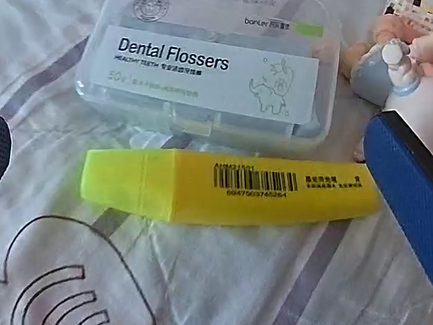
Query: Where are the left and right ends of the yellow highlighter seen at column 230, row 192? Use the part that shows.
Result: column 80, row 174 and column 381, row 192
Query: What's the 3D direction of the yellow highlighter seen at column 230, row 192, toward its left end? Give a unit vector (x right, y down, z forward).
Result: [-0.98, -0.09, -0.17]
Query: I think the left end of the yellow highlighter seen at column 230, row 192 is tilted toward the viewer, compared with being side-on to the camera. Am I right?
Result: Yes
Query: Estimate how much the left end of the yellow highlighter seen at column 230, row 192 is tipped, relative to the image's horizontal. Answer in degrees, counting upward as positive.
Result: 3
